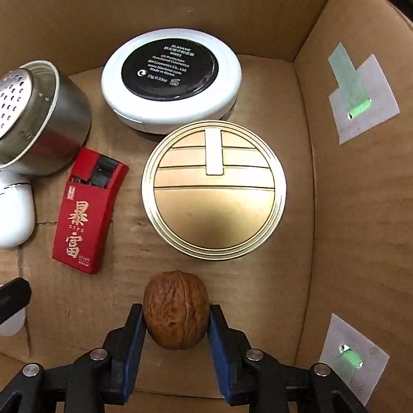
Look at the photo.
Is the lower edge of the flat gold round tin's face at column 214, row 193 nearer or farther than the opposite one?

nearer

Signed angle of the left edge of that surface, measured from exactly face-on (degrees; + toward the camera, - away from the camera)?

3

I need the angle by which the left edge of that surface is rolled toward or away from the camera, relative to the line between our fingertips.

8° away from the camera

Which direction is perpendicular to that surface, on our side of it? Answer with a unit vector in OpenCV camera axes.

[0.01, -0.11, -0.99]

